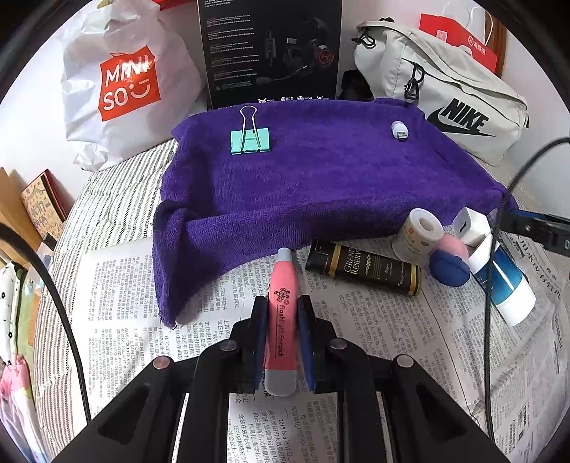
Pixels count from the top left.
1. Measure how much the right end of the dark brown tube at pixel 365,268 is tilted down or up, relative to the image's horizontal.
Down by 14°
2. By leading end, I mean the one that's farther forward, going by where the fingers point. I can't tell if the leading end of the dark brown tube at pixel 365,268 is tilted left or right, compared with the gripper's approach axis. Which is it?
Left
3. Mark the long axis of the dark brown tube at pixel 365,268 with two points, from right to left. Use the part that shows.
422,282 and 308,253
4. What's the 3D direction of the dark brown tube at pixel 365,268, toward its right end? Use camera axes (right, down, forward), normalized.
(0.96, 0.23, -0.19)
